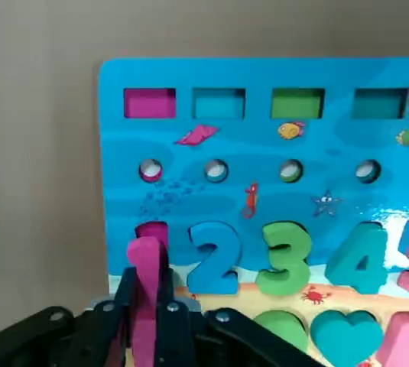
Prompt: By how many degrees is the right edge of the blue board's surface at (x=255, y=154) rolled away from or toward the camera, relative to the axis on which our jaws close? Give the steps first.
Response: Normal (right, down, forward): [0.10, 0.21, -0.97]
Line between the fingertips: [0.99, 0.00, 0.11]
Result: 0 degrees

